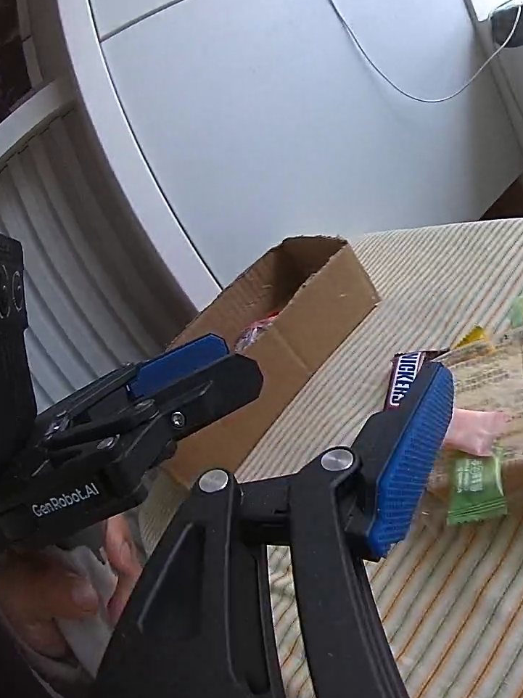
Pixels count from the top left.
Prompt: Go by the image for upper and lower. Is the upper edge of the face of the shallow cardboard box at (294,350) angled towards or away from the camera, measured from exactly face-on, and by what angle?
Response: towards by 15°

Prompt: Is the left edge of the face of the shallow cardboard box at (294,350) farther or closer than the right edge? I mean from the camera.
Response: closer

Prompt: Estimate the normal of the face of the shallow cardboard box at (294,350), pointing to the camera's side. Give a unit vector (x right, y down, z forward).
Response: (0.41, 0.23, -0.88)

